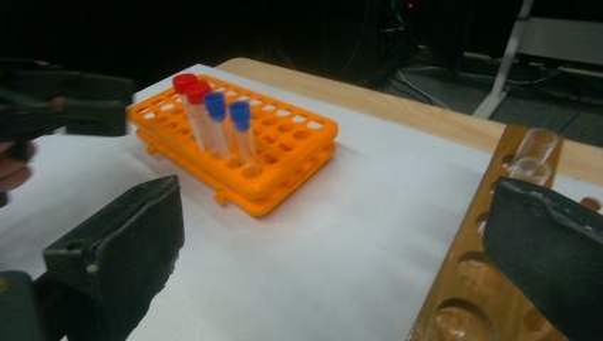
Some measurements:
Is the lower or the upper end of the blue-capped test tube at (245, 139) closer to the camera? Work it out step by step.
Ends: lower (252, 176); upper (237, 101)
Axis, upper to lower (right, down, forward): x=0.04, y=0.74, z=0.68
Result: Upper.
